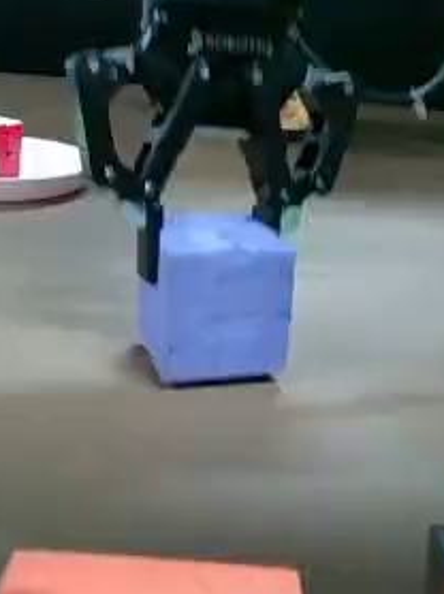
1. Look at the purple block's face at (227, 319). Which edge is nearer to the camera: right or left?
Left.
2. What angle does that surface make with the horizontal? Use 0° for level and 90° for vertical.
89°.
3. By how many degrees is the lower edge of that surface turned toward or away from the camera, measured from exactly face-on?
Away by 25°.
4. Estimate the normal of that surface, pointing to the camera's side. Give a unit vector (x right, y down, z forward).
(0.31, 0.38, -0.87)
